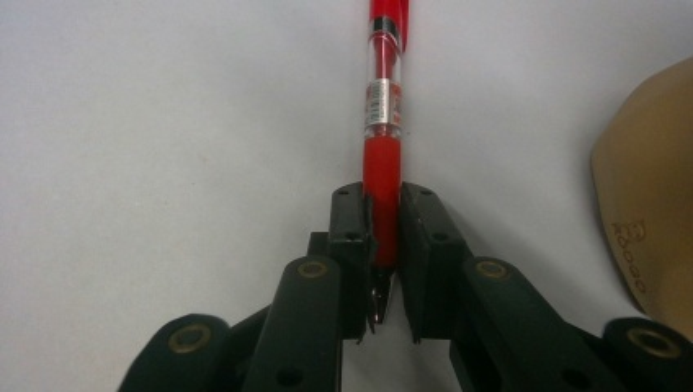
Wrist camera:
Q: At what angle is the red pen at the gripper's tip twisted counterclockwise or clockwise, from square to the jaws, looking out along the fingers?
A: 1 degree clockwise
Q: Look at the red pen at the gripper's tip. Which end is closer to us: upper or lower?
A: the lower end
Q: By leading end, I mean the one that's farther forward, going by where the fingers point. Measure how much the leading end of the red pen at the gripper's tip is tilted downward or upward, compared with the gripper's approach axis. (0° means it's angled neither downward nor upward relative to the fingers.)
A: 61 degrees upward
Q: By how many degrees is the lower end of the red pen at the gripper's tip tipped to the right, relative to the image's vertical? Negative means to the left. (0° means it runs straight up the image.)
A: 0
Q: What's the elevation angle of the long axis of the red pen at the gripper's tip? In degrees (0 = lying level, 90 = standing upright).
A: 4 degrees
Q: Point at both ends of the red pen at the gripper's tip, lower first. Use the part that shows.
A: (384, 322) and (383, 0)
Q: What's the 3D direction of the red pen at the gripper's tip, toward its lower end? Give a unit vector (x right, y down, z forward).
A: [-0.02, 0.98, -0.19]
